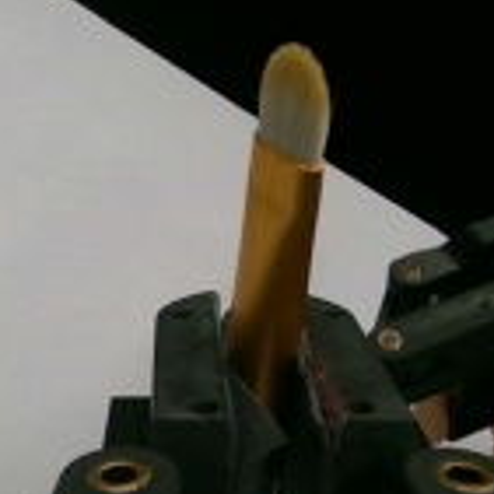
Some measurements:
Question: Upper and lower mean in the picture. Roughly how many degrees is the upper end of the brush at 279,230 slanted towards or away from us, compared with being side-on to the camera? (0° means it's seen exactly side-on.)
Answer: 15 degrees towards.

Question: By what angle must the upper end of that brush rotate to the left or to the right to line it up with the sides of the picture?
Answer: Turn it 8 degrees left.

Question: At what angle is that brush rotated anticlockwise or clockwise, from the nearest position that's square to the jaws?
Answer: 5 degrees clockwise.

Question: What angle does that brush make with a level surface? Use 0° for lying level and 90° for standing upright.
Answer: 65 degrees.

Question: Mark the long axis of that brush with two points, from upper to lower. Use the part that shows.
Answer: 305,44 and 254,406

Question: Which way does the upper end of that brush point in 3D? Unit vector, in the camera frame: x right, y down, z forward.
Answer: x=0.12, y=-0.95, z=-0.27

